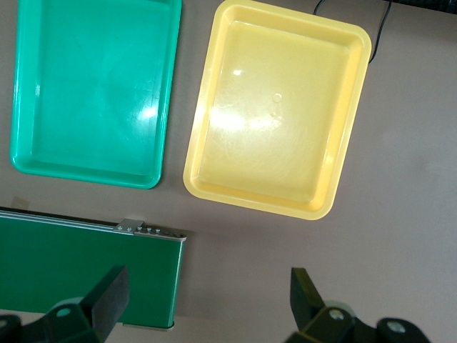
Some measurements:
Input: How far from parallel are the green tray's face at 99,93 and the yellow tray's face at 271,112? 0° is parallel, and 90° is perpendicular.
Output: 0°.
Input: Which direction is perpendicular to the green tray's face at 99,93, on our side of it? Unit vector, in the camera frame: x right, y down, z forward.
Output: x=0.03, y=0.10, z=-0.99
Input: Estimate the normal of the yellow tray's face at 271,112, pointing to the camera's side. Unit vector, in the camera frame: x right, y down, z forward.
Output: x=0.02, y=0.10, z=-0.99
